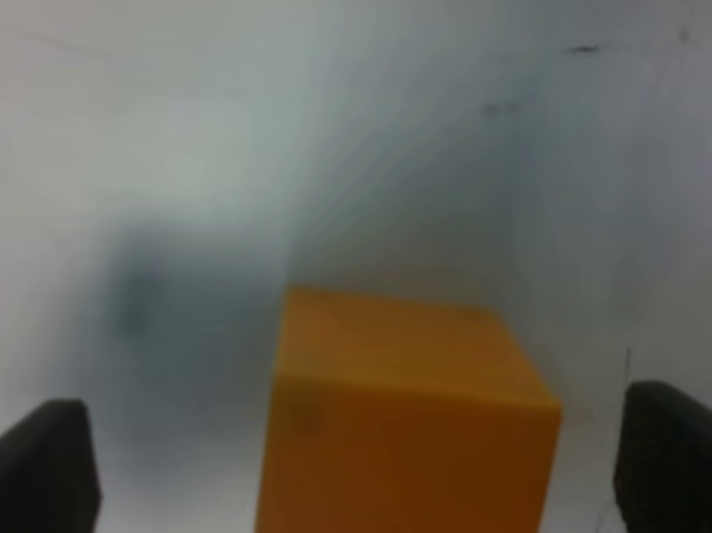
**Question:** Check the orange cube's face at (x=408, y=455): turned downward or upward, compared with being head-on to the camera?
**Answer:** down

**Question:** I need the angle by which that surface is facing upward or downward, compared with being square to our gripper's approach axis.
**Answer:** 10° up

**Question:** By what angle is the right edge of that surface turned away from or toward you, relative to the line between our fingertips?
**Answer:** 1° away

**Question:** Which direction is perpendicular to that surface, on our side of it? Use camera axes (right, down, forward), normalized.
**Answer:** [0.06, 0.25, -0.97]

